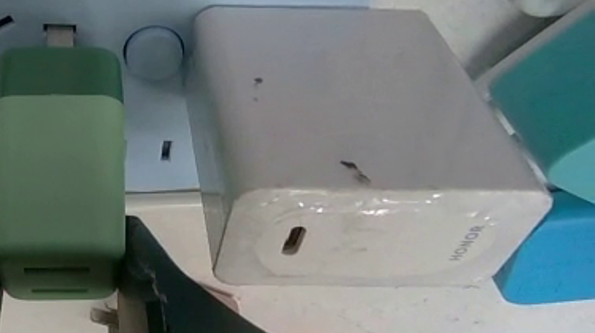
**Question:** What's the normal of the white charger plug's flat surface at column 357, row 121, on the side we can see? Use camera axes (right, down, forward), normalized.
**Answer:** x=0.23, y=-0.68, z=-0.70

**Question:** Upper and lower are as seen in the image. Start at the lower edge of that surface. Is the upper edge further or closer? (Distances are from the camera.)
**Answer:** further

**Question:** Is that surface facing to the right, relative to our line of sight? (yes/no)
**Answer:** yes

